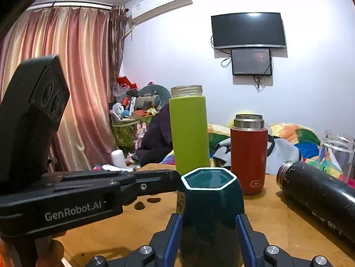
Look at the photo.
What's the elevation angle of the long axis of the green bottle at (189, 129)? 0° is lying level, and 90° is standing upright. 89°
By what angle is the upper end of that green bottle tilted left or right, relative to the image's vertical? 3° left
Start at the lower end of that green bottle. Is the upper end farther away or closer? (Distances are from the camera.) closer
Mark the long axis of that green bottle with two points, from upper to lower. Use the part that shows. (187, 85) and (192, 174)
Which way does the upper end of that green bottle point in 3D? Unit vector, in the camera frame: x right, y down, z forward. (-0.08, -0.98, -0.16)
